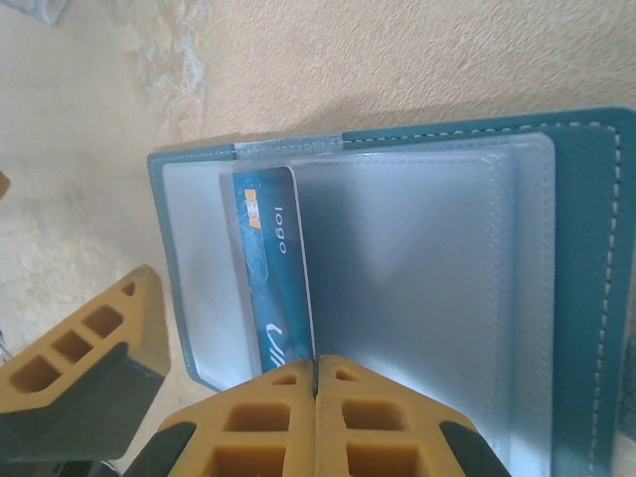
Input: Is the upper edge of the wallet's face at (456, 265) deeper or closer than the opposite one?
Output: Closer
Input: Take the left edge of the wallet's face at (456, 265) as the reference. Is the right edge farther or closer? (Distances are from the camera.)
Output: Closer
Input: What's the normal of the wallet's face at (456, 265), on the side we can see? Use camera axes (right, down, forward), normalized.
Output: x=-0.63, y=0.25, z=-0.73
